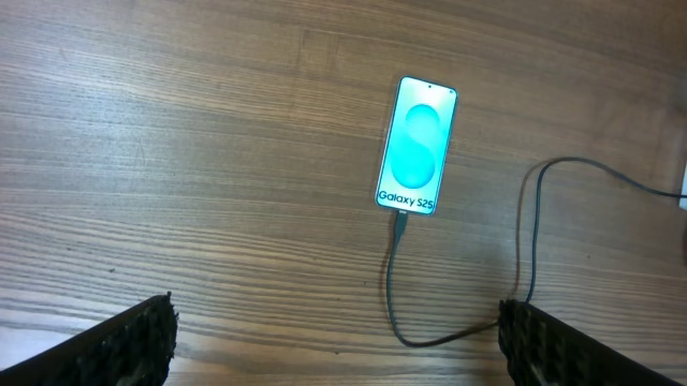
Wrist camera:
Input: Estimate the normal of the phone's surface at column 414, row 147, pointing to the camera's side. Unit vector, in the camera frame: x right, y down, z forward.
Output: [0.12, 0.05, -0.99]
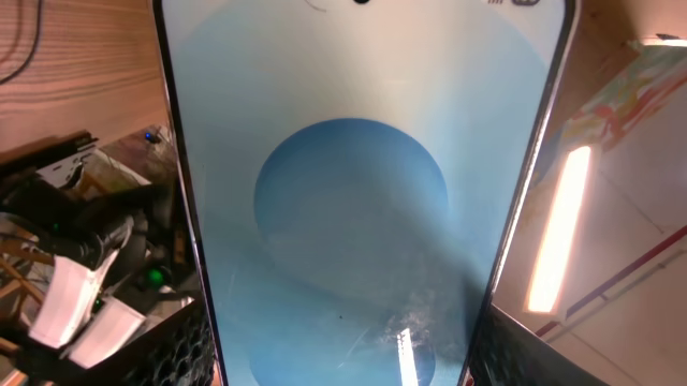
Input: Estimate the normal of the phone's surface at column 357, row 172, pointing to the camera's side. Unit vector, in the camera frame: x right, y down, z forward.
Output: [-0.03, 0.43, -0.90]
